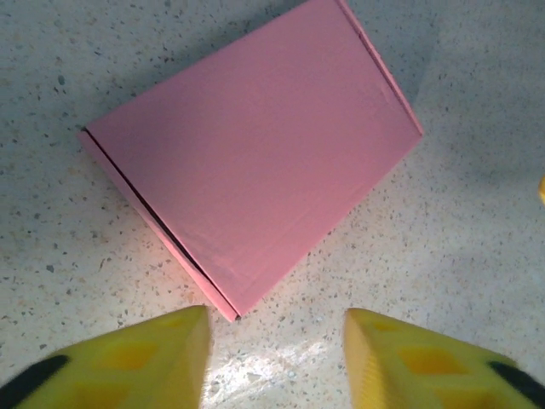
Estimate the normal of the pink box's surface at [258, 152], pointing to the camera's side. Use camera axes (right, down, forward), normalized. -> [0.39, -0.11, -0.91]
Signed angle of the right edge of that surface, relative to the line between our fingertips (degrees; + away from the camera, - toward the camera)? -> 24
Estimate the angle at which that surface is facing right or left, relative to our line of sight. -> right by 22°
